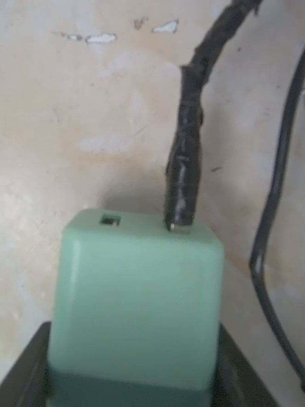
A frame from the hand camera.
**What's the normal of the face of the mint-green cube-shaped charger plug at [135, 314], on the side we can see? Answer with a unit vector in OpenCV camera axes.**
[0.05, 0.13, -0.99]

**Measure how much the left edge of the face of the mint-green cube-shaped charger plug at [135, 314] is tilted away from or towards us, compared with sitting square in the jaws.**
1 deg away

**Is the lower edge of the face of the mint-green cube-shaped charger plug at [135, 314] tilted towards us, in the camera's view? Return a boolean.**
False

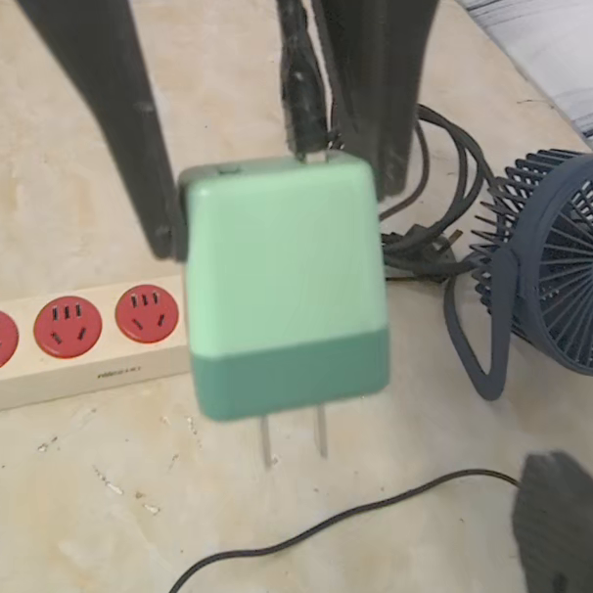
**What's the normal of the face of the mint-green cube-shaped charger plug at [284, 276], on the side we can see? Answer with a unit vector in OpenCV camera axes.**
[0.21, 0.25, -0.95]

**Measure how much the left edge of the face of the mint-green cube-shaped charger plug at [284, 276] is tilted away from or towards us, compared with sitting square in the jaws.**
9 deg towards

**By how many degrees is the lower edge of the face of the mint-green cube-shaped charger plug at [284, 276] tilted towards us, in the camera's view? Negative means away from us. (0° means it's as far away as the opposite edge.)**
-13

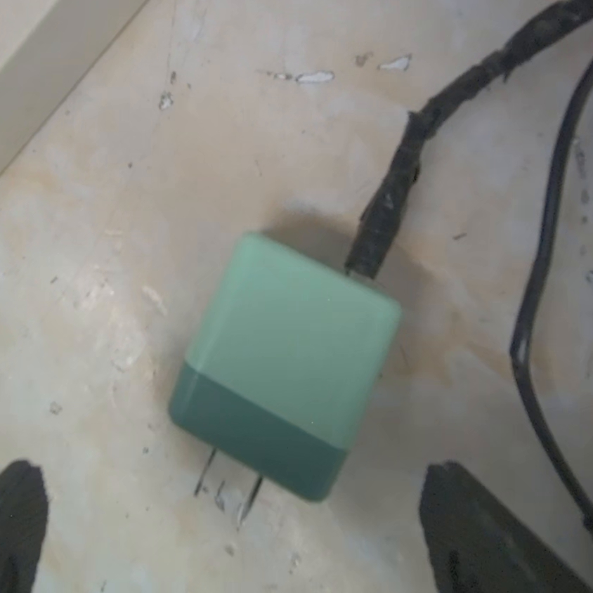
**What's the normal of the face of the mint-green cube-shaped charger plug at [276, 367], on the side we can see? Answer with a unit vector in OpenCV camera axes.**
[-0.03, 0.13, -0.99]

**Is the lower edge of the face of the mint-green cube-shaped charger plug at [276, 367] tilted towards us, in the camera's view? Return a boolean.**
False

